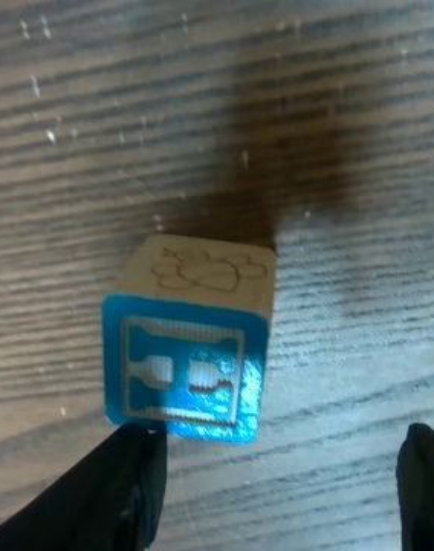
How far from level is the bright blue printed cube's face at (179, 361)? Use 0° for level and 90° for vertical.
11 degrees

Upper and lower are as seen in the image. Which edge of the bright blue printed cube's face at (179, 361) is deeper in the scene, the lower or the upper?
Lower

